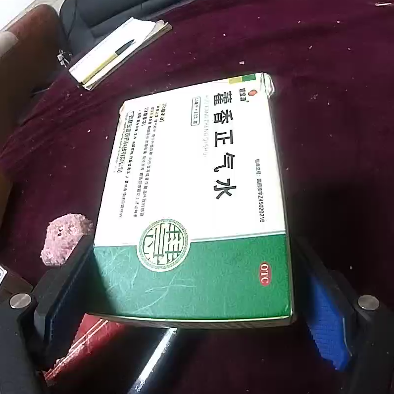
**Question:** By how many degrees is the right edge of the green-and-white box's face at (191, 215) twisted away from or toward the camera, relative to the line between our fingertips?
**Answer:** toward by 16 degrees

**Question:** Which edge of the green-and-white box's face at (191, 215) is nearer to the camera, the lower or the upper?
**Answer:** lower

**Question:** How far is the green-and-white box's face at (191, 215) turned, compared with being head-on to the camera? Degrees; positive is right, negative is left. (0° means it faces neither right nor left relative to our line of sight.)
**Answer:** -17

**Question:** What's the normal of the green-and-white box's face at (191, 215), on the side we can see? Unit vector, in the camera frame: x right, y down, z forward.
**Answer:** (-0.25, -0.42, -0.87)

